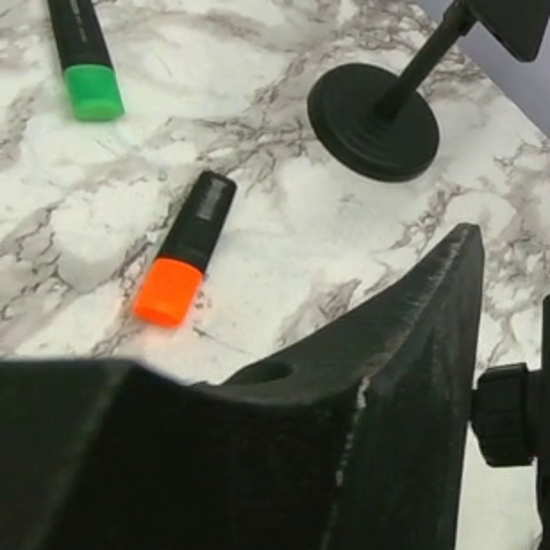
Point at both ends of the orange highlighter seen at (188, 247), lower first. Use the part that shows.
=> (153, 323) and (221, 175)
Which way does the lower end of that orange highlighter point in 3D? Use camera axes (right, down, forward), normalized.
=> (-0.23, 0.79, -0.56)
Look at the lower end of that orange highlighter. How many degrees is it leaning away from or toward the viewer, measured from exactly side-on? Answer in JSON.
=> {"direction": "toward", "degrees": 35}
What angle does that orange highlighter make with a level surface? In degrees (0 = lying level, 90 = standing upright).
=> 2 degrees.
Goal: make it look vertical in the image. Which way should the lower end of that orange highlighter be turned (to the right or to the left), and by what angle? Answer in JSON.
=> {"turn": "right", "degrees": 25}
